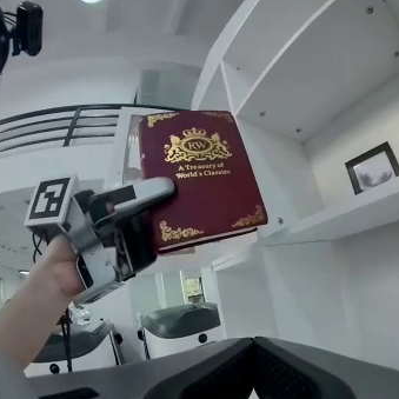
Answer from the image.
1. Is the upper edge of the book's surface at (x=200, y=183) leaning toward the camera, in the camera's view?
No.
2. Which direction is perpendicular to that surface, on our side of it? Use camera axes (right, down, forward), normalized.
[0.01, -0.41, -0.91]
